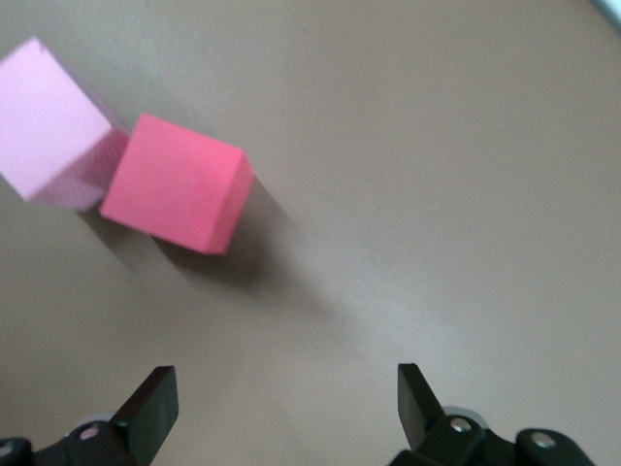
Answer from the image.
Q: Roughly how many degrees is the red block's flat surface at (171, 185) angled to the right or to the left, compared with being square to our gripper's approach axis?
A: Right by 4°.
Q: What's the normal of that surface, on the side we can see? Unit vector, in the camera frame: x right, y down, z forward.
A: (0.07, -0.03, -1.00)
